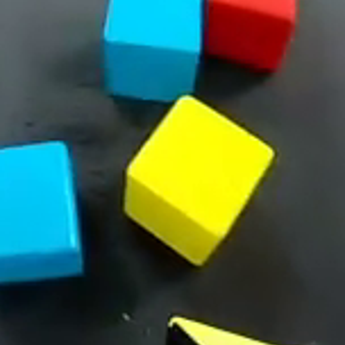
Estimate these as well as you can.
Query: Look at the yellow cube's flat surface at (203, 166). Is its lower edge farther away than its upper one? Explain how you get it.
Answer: Normal (right, down, forward): x=0.11, y=-0.40, z=-0.91
Result: No.
